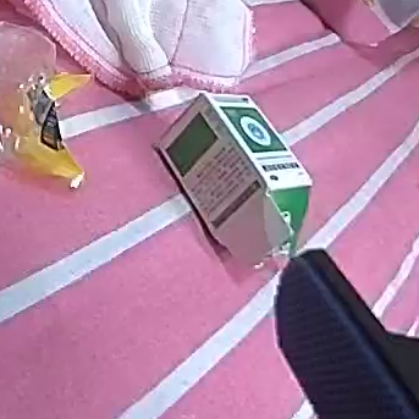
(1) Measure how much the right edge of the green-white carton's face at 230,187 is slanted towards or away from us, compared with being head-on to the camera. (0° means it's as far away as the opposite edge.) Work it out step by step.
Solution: Normal (right, down, forward): [-0.56, 0.04, -0.83]
Result: Towards by 32 degrees.
